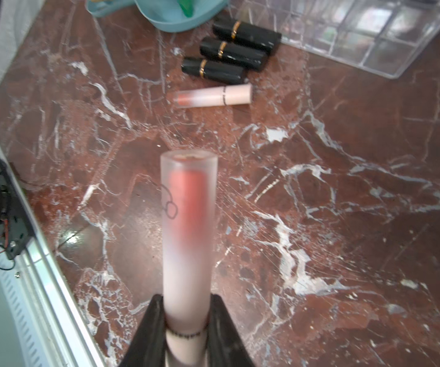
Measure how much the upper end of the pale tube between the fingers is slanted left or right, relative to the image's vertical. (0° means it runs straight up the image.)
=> 0°.
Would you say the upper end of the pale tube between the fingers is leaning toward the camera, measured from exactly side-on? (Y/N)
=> Y
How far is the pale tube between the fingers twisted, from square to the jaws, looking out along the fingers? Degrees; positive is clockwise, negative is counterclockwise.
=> 0
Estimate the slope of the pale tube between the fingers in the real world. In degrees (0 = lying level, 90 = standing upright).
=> 20°.
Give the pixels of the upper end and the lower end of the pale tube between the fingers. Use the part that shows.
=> <189, 150> and <187, 365>
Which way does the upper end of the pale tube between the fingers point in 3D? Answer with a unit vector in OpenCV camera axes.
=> (0.04, -0.97, -0.23)
